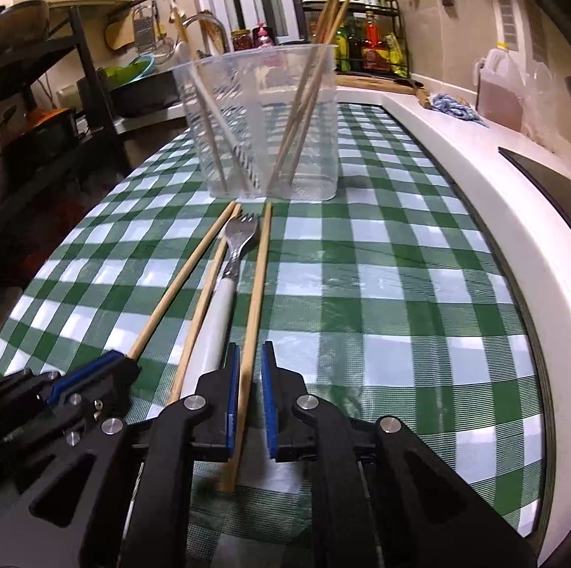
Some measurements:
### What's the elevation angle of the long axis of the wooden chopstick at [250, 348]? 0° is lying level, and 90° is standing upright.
1°.

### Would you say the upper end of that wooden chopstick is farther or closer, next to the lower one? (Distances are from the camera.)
Farther.

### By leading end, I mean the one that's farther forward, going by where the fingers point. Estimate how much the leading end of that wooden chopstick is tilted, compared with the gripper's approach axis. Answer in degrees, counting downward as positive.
-35

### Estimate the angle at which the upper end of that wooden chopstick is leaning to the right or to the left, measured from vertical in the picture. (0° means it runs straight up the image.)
8° to the right.

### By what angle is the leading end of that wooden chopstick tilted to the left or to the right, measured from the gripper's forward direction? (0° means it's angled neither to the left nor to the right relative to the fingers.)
8° to the right.

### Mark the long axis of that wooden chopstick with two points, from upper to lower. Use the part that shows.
[268, 201] and [229, 492]

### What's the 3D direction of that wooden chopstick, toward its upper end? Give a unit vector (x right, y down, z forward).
(0.03, -0.75, 0.66)

